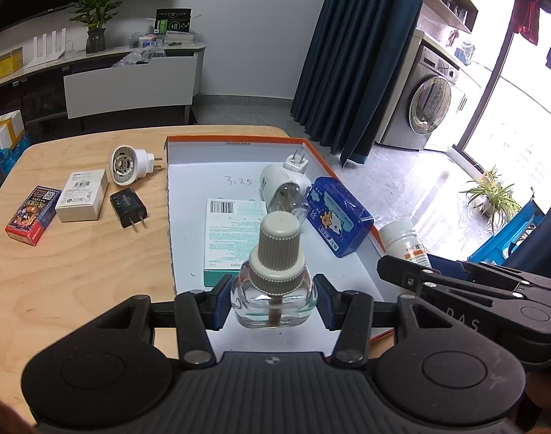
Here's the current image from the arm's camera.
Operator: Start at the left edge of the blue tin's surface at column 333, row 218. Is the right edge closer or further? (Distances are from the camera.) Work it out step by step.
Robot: Normal (right, down, forward): (-0.82, 0.12, -0.56)
Result: Closer.
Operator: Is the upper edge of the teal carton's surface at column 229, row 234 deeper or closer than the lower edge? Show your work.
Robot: Normal (right, down, forward): (0.21, -0.71, -0.67)
Result: Deeper.
